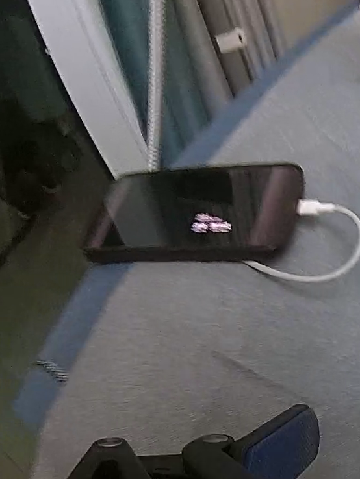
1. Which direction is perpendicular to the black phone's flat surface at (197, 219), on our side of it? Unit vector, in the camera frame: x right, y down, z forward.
[-0.38, -0.63, -0.68]
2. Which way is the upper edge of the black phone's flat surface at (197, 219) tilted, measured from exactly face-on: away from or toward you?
Away.
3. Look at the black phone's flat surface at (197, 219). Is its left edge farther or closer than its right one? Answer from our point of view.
Farther.
